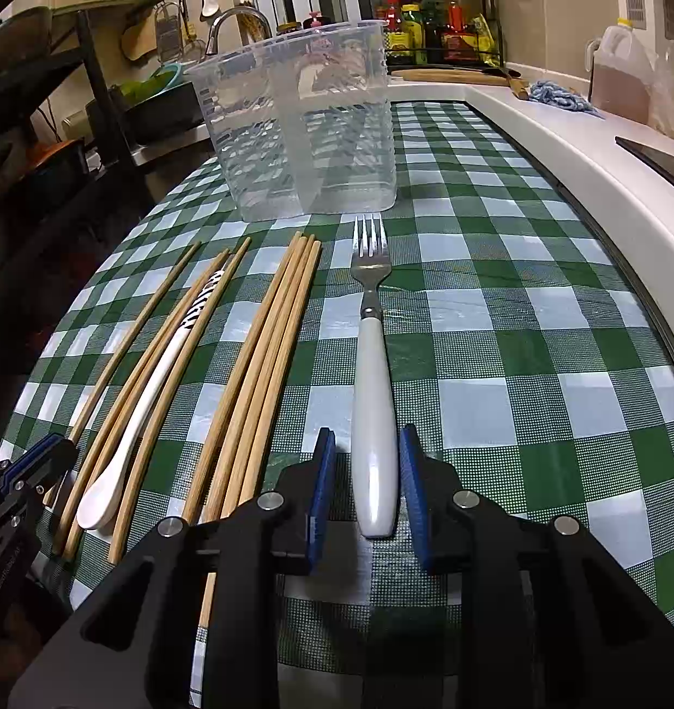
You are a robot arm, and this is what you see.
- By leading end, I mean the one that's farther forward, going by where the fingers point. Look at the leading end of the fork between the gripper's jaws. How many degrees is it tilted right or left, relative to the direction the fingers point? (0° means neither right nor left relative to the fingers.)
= 0°
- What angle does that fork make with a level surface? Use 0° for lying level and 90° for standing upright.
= 4°
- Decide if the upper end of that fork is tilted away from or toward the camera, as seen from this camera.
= away
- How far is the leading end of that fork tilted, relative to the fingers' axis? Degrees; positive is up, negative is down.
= 34
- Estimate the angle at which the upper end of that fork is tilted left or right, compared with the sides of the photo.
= 1° left
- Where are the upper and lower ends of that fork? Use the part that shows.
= (369, 214) and (375, 537)
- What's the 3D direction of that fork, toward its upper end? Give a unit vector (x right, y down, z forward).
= x=0.05, y=-0.74, z=0.67
